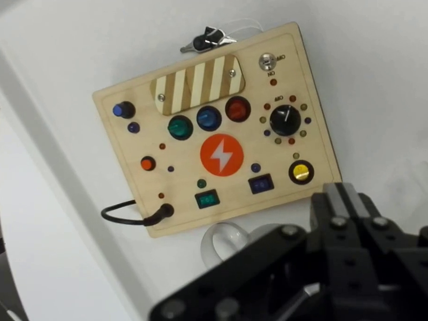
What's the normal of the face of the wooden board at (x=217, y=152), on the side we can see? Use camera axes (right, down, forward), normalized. [-0.27, 0.21, -0.94]
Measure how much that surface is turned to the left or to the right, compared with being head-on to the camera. 15° left
